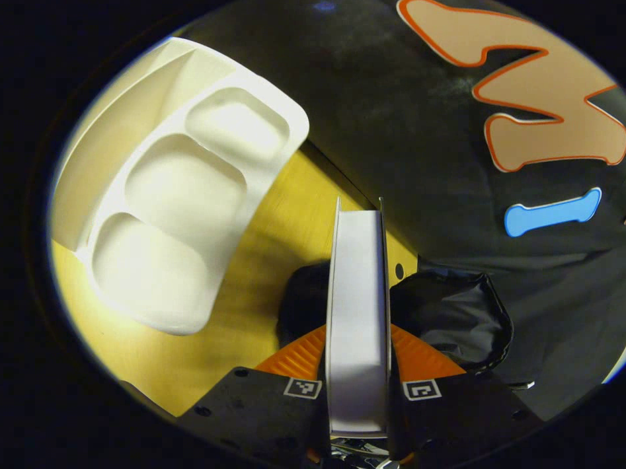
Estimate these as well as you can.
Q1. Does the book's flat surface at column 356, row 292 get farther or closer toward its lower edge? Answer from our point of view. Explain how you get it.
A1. Normal (right, down, forward): (-0.20, -0.54, -0.82)
Result: closer

